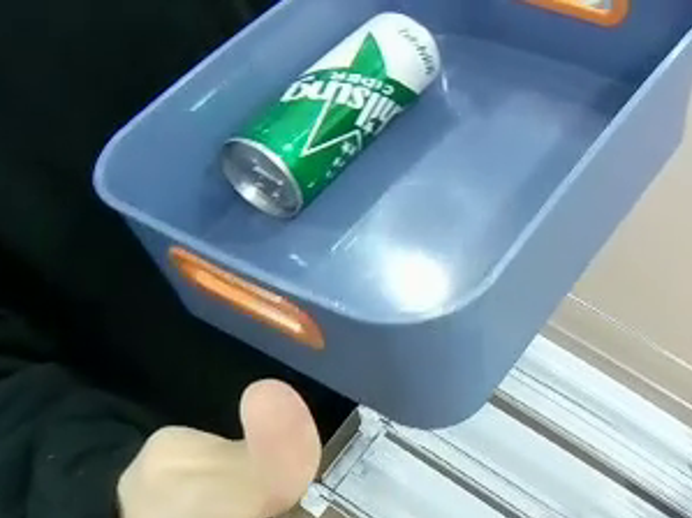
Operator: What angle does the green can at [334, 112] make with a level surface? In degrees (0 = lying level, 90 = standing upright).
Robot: 1°.
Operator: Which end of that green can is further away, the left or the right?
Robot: The right end.
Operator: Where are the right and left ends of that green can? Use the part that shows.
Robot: [425, 27] and [247, 200]
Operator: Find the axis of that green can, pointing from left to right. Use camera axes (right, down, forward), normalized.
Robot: (0.61, -0.71, 0.37)
